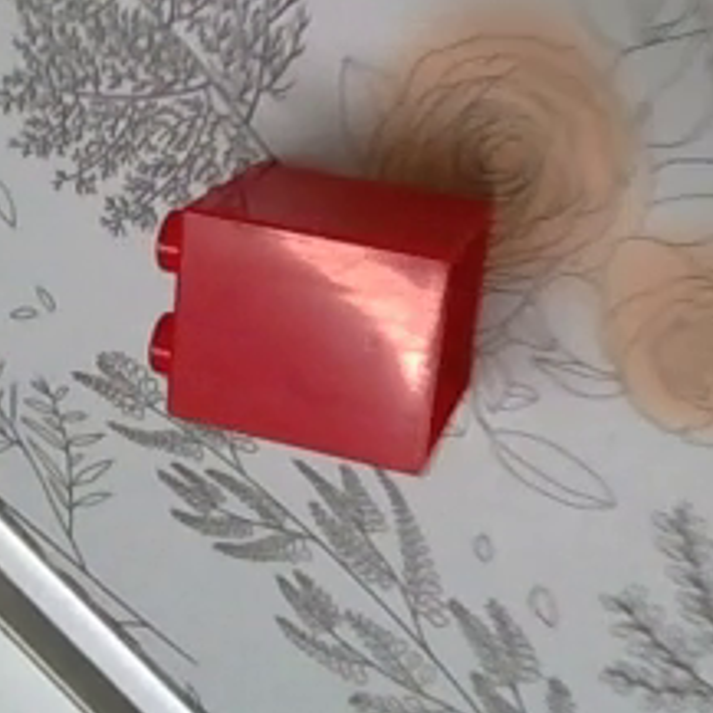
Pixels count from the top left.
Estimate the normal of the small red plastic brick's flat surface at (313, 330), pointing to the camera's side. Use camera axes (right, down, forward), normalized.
(-0.28, 0.33, -0.90)
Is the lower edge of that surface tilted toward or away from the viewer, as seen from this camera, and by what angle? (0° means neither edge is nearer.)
Away from the viewer by 19°
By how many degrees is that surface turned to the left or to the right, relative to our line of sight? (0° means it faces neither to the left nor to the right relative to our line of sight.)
To the left by 19°
